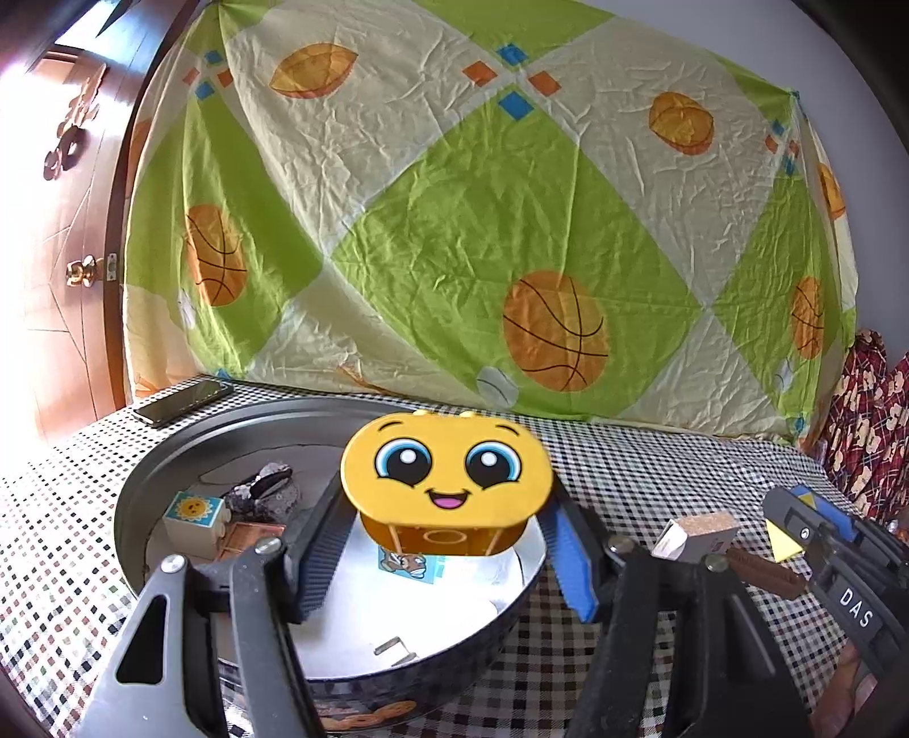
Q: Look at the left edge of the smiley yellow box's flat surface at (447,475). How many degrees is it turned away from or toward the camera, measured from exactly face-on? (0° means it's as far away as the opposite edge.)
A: Toward the camera by 3°.
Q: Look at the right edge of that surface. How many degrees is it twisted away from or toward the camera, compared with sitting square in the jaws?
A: Away from the camera by 1°.
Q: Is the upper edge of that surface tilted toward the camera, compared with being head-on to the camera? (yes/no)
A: No.
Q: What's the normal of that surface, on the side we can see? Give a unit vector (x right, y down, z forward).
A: (0.06, -0.70, -0.71)
